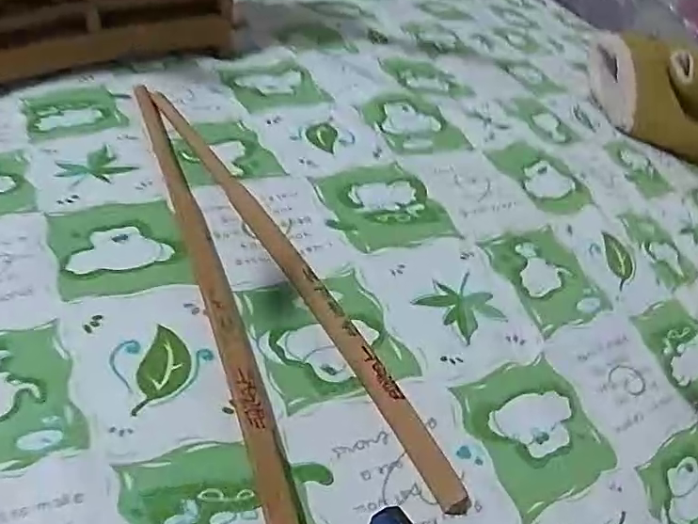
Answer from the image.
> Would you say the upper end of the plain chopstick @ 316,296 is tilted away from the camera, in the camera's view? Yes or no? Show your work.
Ends: upper 150,93; lower 461,513
Axis, lower to upper (right, down, forward): [-0.54, -0.65, 0.53]
Result: Yes.
